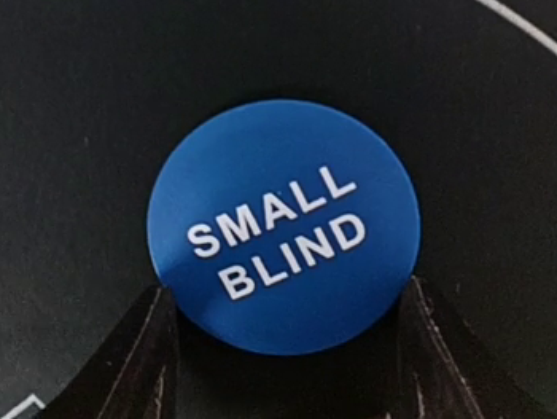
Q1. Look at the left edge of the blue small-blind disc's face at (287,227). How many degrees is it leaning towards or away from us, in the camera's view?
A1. towards by 1°

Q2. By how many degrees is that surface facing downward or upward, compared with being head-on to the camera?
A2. down by 14°

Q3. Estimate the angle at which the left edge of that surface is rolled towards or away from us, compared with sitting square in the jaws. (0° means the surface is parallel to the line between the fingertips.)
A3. 0°

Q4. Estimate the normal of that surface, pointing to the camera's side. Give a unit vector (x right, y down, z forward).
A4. [0.00, 0.21, -0.98]

